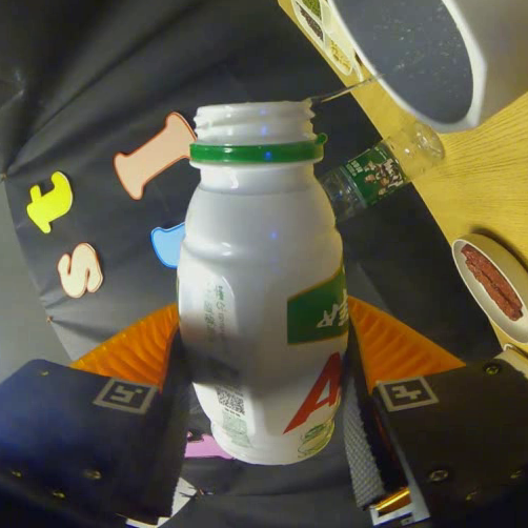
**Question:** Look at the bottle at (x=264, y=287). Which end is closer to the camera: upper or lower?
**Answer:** Upper

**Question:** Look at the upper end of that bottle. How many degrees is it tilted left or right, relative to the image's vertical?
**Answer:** 4° left

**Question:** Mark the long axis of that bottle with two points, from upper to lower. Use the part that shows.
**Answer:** (x=253, y=102) and (x=280, y=464)

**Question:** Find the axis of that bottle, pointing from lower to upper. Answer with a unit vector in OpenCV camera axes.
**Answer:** [-0.05, -0.95, -0.29]

